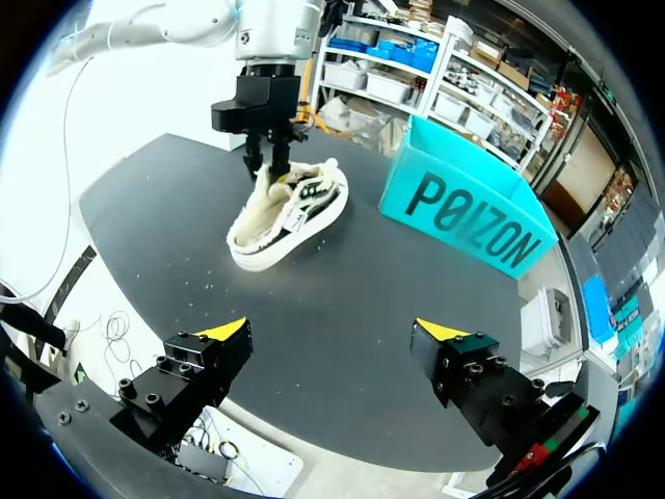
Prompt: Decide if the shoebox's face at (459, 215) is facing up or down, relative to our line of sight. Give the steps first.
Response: Normal (right, down, forward): x=-0.36, y=0.69, z=-0.63
Result: down

